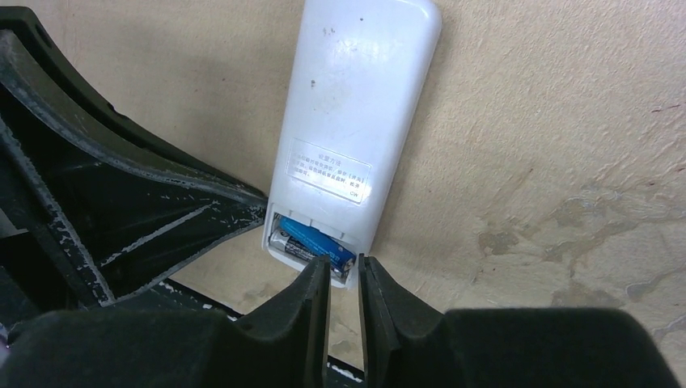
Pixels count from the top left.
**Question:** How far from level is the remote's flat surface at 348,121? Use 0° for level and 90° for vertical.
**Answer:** 1 degree.

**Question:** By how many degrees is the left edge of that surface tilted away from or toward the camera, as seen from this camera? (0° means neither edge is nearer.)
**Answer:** Away from the camera by 23 degrees.

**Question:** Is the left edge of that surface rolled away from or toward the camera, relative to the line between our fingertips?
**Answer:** Away from the camera.

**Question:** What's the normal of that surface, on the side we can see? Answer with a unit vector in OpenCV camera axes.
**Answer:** [-0.39, 0.28, -0.88]

